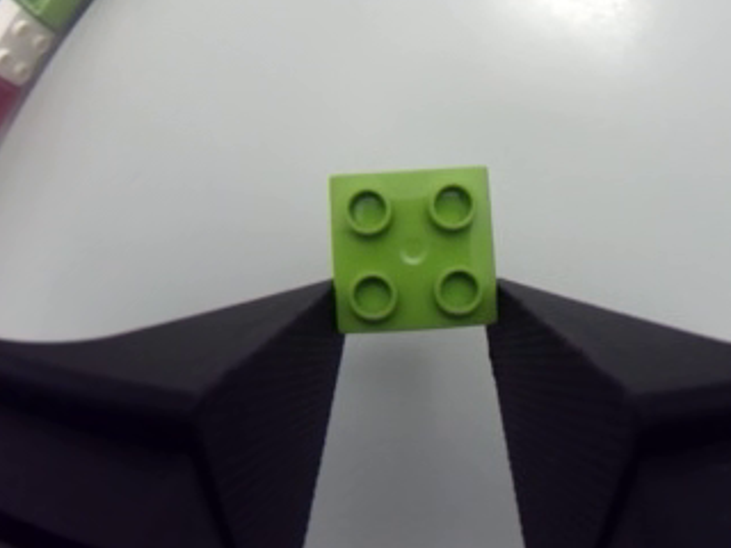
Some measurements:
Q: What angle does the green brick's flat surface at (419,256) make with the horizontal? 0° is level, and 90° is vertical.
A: 5°
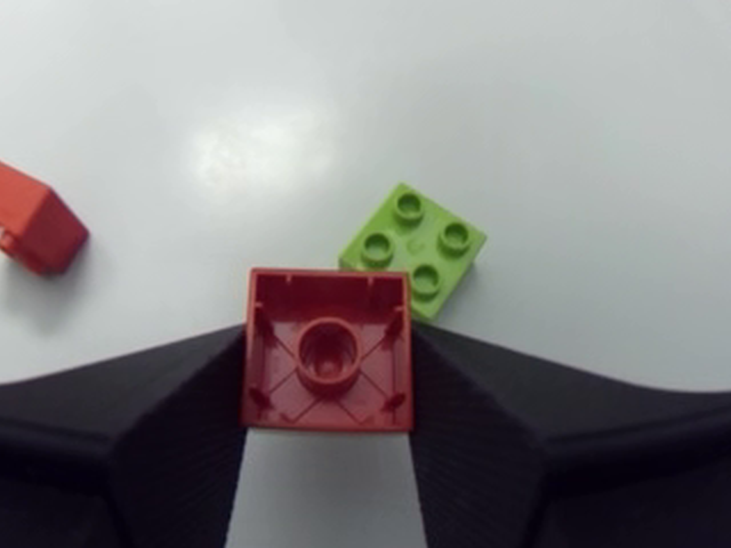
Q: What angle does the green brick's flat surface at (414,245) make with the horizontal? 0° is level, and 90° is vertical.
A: 2°
